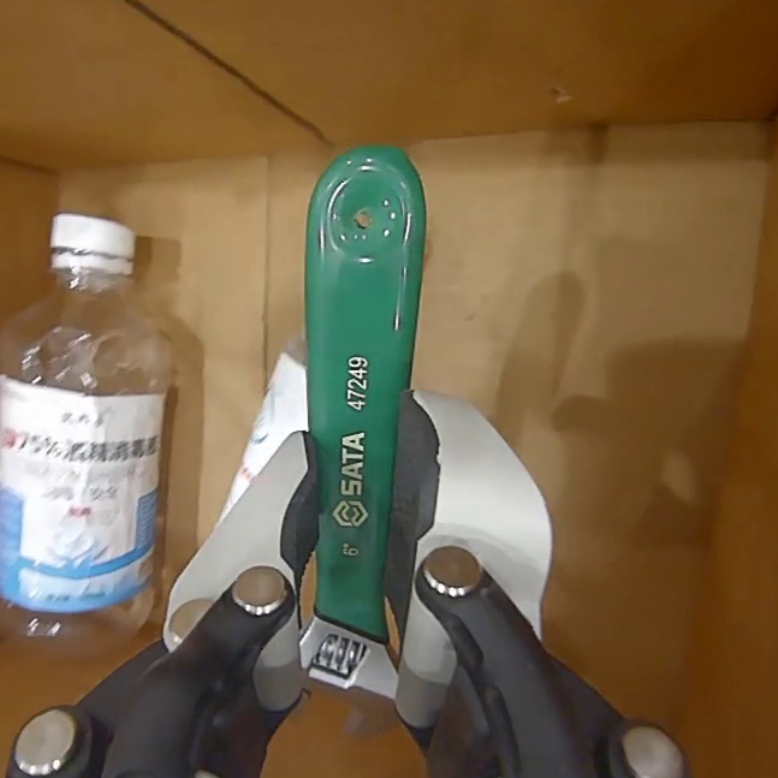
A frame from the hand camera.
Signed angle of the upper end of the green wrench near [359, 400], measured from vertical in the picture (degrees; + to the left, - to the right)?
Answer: -3
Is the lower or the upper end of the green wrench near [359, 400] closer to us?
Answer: The upper end.
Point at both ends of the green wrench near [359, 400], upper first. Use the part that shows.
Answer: [370, 145] and [347, 642]
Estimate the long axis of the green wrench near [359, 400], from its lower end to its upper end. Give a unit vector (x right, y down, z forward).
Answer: [0.07, -0.93, -0.35]
